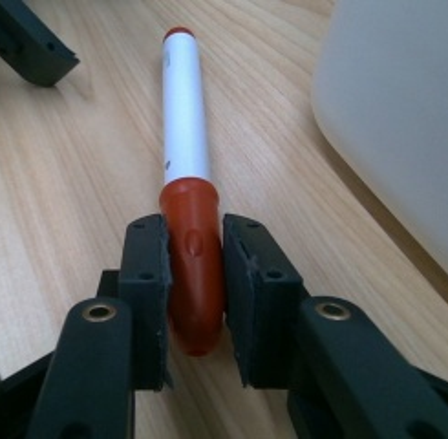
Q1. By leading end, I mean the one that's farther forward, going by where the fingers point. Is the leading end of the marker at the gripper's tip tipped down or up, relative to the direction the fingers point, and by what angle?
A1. 40° up

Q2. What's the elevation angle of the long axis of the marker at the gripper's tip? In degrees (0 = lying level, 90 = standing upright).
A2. 1°

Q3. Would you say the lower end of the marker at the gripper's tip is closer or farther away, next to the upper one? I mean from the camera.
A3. closer

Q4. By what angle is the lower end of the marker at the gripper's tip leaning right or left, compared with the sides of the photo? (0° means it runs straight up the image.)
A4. 5° right

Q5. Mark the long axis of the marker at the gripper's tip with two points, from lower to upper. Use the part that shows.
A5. (202, 355) and (176, 28)

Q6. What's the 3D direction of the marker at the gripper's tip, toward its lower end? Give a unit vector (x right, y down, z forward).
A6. (0.11, 0.84, -0.54)

